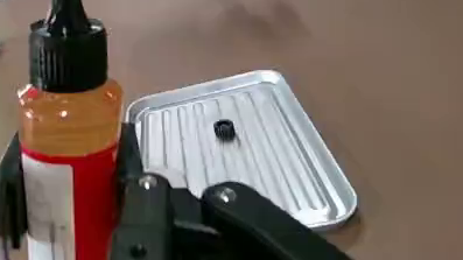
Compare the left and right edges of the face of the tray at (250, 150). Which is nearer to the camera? the right edge
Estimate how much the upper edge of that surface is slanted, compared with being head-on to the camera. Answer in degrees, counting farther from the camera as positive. 53
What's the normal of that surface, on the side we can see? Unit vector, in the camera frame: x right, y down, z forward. x=-0.21, y=-0.81, z=-0.55
